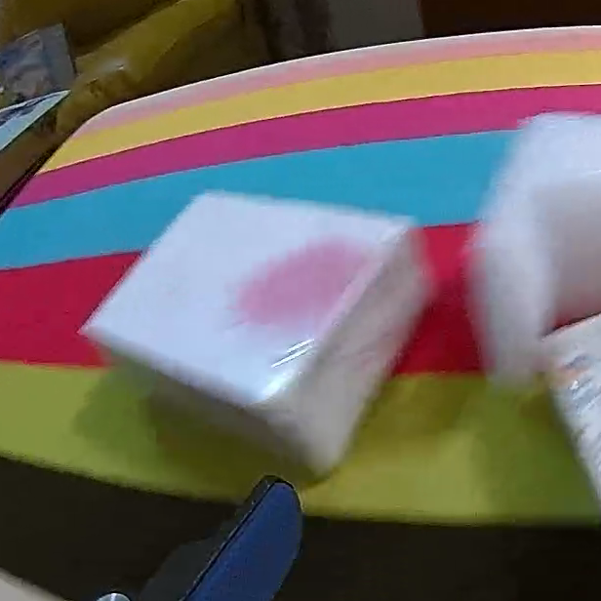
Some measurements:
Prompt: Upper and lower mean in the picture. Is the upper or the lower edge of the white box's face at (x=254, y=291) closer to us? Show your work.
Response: Normal (right, down, forward): [-0.37, -0.68, -0.63]
Result: Lower

